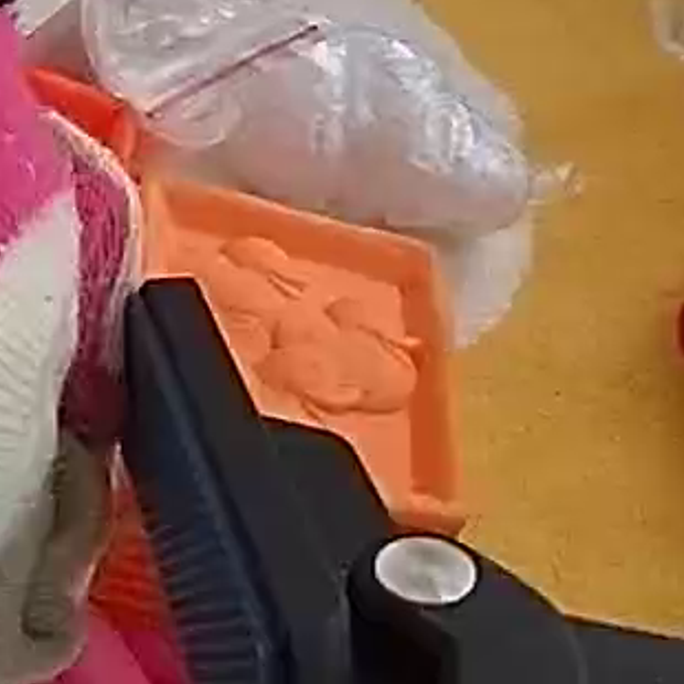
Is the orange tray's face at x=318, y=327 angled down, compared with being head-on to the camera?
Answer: no
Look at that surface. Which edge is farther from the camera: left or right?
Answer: right
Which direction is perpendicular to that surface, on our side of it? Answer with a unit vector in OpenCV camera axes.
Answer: x=0.45, y=-0.62, z=-0.64
